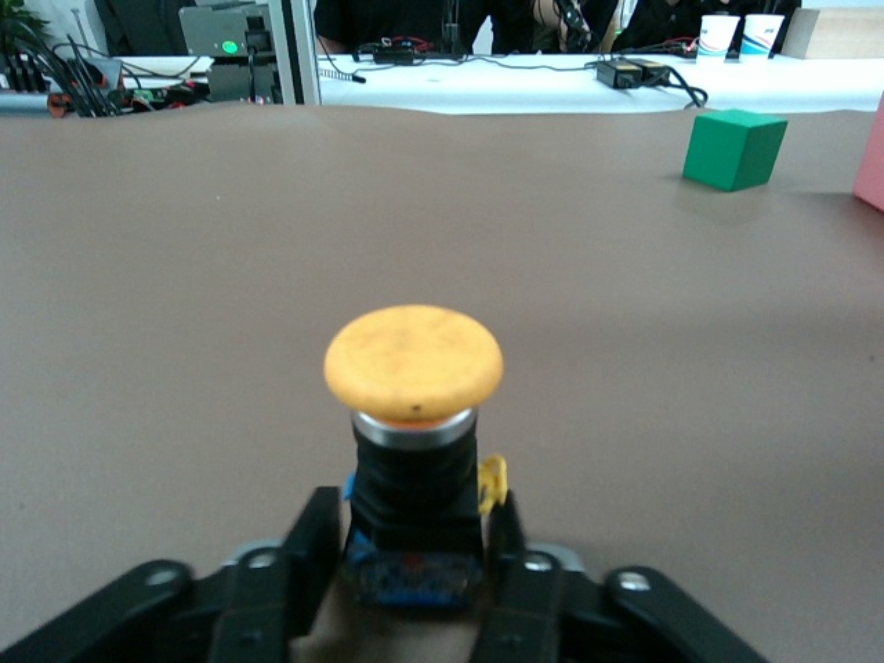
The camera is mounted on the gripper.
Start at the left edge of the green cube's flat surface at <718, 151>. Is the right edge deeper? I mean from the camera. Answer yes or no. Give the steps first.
Normal (right, down, forward): (-0.87, 0.27, -0.41)
Result: No
